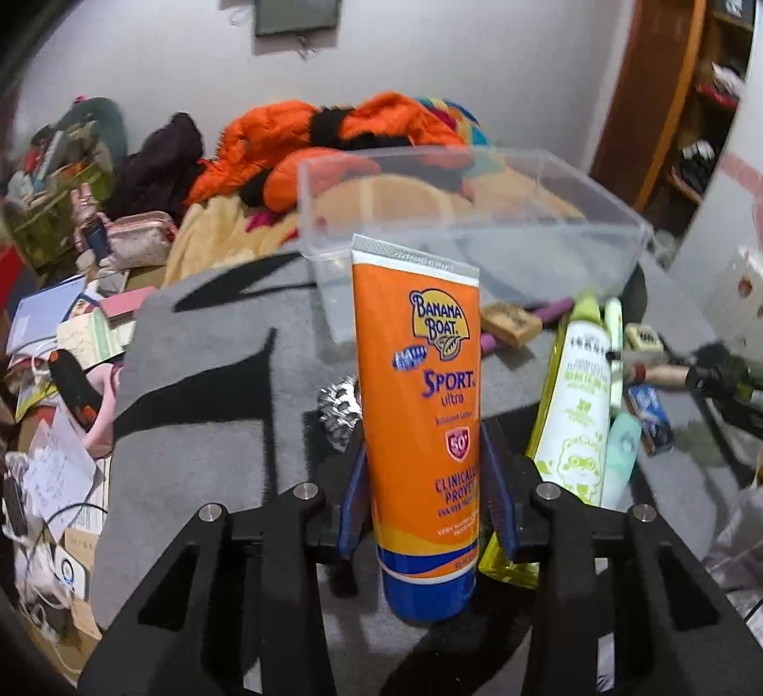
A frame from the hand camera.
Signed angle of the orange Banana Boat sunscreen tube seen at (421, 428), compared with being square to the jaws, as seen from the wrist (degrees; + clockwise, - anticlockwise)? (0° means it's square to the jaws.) -2
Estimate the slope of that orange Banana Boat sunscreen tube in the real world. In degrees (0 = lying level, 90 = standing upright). 41°.
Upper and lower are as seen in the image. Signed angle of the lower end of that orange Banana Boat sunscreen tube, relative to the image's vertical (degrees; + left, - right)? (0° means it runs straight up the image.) -2
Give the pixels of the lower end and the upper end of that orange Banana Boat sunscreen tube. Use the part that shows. (429, 621) and (415, 231)
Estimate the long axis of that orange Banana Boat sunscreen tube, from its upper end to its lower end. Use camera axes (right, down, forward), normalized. x=0.03, y=1.00, z=0.02
